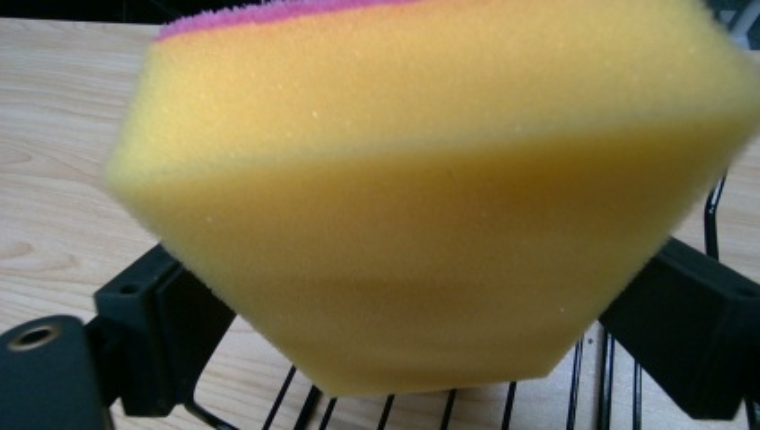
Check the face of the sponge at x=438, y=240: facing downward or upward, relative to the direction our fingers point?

downward

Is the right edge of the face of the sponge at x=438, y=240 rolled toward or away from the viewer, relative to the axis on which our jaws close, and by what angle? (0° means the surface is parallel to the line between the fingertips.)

3 deg away from the viewer

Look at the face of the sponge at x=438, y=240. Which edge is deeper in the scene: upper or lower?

the lower edge

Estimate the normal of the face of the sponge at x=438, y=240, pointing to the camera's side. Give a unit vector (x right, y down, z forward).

x=0.05, y=0.79, z=-0.61

